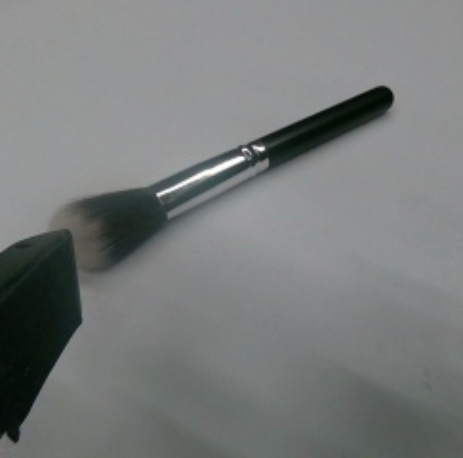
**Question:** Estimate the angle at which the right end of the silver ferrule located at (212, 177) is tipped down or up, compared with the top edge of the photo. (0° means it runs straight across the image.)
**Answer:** Up by 25 degrees.

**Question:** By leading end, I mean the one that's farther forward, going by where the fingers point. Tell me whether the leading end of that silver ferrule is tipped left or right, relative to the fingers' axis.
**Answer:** Right.

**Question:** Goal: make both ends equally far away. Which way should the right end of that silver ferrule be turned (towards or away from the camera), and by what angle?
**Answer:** Turn it towards the camera by 25 degrees.

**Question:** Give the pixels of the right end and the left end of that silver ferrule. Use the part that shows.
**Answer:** (266, 151) and (158, 202)

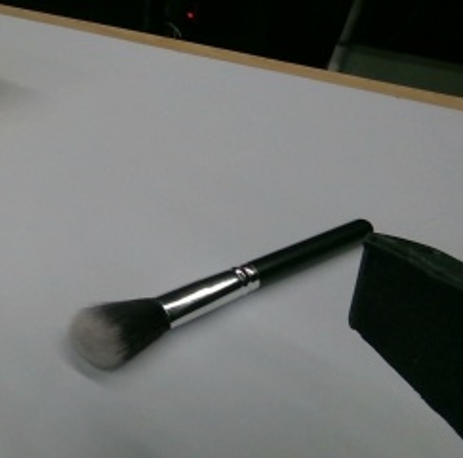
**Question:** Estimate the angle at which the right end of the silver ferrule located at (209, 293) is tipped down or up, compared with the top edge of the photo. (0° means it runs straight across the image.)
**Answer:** Up by 23 degrees.

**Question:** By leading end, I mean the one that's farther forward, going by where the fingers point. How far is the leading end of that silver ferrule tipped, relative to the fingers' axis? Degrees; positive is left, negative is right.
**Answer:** -64

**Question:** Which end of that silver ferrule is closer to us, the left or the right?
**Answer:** The left end.

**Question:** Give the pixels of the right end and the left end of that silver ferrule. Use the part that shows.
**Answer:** (257, 272) and (163, 313)

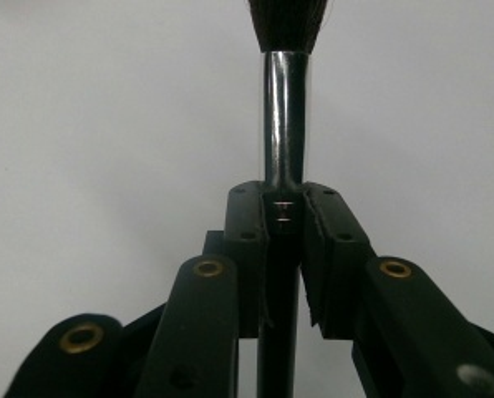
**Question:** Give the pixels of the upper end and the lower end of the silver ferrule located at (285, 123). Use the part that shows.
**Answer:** (285, 51) and (284, 189)

